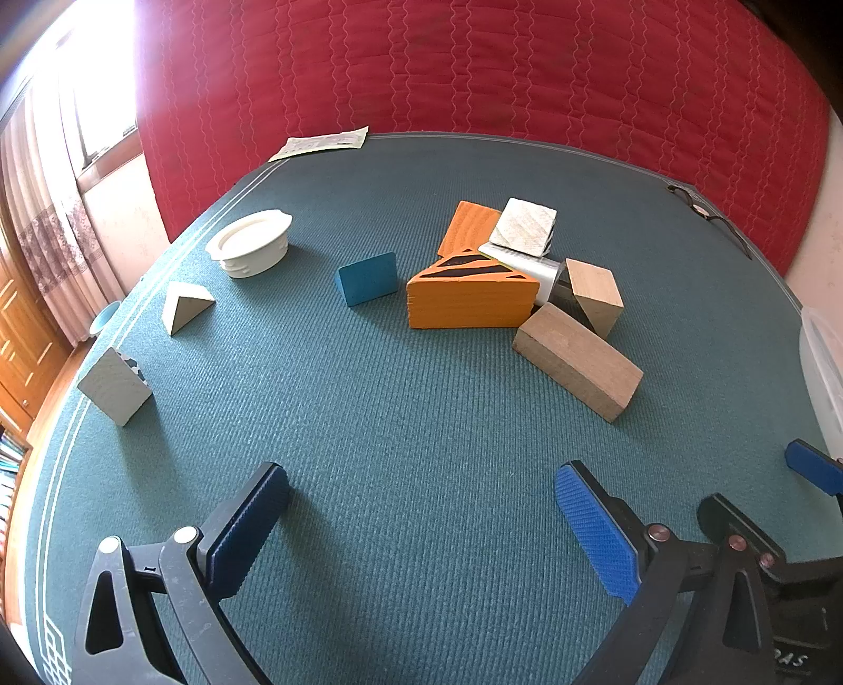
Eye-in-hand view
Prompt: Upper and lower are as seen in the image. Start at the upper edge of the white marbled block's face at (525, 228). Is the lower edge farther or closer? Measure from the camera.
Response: closer

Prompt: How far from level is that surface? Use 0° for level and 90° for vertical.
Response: 20°

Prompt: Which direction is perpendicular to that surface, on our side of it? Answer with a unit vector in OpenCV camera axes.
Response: x=-0.18, y=-0.39, z=-0.90

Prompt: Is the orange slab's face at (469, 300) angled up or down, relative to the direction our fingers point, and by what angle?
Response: down by 35°

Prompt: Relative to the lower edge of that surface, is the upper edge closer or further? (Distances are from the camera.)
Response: closer

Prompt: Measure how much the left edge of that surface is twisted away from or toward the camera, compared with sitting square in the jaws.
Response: toward by 2°

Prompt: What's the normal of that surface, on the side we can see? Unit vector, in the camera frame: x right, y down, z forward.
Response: x=0.04, y=0.72, z=-0.70

